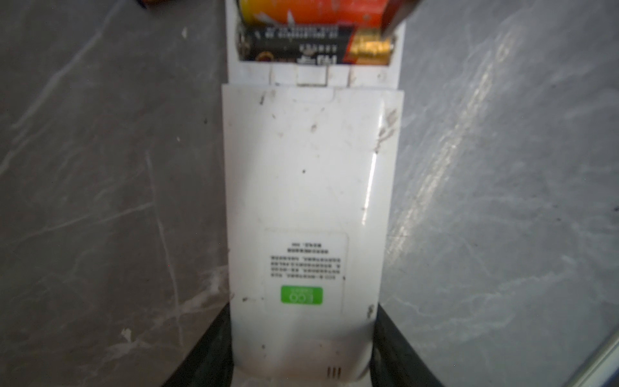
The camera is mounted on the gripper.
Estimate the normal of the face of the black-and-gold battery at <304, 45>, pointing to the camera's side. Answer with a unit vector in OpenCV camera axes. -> x=-0.02, y=0.14, z=-0.99
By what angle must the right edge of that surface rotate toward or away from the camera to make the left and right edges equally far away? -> Turn it 3 deg away from the camera
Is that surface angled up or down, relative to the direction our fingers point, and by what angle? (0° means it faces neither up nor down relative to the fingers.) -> 19 deg up
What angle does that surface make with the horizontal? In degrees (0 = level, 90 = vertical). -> 6 deg
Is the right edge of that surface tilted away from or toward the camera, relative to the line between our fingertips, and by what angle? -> 4 deg toward the camera
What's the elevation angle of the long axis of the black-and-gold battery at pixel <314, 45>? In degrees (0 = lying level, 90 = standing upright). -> 2 deg
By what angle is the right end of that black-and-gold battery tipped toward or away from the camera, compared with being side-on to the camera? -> 1 deg toward the camera
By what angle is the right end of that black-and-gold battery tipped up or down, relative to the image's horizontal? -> 2 deg down
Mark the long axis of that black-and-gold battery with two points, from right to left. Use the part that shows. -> <393, 47> and <236, 43>
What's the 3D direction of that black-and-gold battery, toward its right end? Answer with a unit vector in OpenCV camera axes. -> x=1.00, y=0.05, z=-0.01
